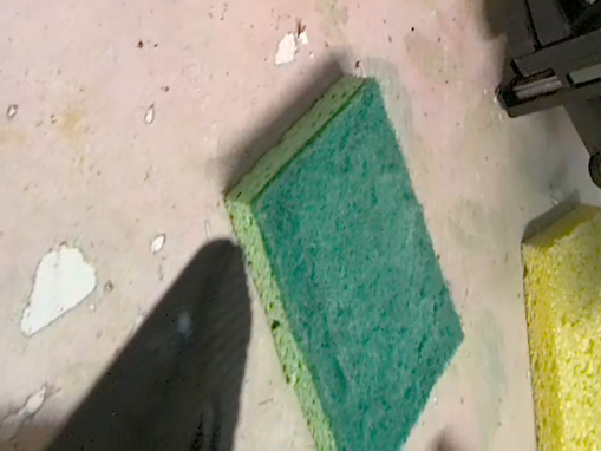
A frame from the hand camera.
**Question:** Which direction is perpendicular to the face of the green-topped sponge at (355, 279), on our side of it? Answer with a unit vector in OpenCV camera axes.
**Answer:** (0.72, 0.10, -0.69)

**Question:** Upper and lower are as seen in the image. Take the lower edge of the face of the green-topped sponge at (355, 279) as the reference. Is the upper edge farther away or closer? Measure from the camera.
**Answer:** closer

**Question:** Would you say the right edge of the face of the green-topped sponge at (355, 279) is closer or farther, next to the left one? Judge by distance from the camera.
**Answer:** farther

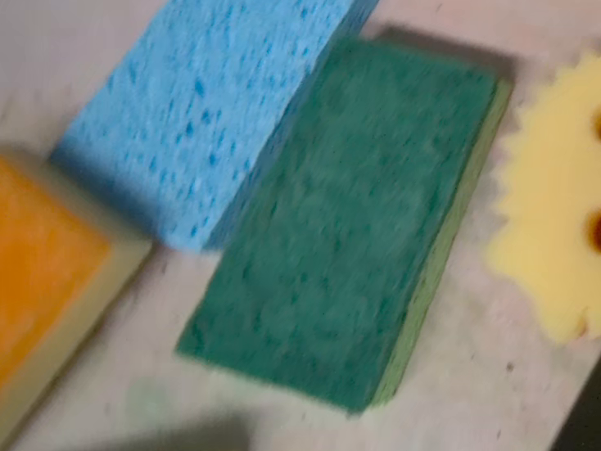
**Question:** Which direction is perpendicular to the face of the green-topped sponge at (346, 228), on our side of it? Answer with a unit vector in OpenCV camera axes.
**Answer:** (-0.53, -0.16, -0.83)

